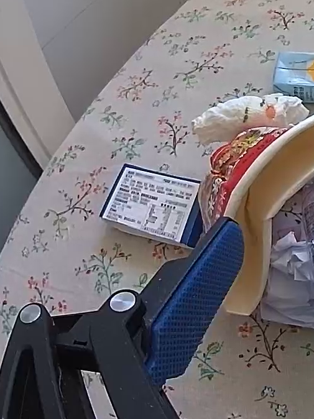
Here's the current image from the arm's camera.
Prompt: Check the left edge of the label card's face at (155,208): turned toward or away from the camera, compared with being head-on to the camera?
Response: Away.

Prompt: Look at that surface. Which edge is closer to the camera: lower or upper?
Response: Lower.

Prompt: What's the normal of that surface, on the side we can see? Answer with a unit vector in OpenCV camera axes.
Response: x=-0.37, y=-0.50, z=-0.78

